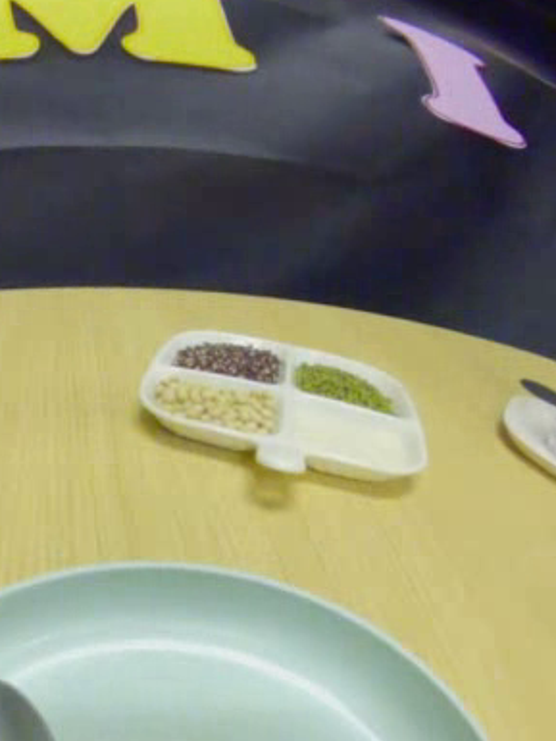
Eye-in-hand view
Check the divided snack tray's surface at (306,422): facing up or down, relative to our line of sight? Up
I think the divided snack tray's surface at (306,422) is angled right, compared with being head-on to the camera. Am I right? Yes
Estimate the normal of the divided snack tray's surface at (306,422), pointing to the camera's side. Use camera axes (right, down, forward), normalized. (0.20, -0.90, -0.38)
